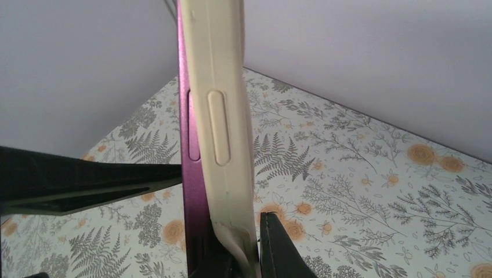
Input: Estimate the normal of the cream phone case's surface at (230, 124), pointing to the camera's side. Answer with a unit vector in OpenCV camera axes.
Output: [0.19, 0.29, -0.94]
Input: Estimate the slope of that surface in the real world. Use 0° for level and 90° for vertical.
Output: 59°
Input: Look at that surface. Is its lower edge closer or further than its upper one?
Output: Further
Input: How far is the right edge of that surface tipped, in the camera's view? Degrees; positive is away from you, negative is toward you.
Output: 8
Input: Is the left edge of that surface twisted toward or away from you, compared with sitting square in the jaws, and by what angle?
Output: Toward me by 13°
